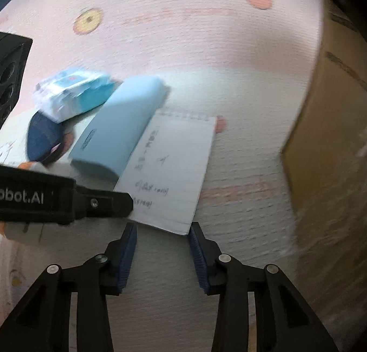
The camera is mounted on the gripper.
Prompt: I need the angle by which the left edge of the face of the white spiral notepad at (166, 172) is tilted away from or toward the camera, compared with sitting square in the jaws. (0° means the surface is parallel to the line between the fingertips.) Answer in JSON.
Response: {"direction": "away", "degrees": 6}

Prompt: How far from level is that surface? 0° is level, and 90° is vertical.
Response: 2°.

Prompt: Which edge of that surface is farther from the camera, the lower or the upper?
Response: The upper edge.

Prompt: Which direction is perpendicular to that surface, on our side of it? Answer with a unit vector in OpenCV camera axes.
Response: [0.01, -0.53, -0.85]

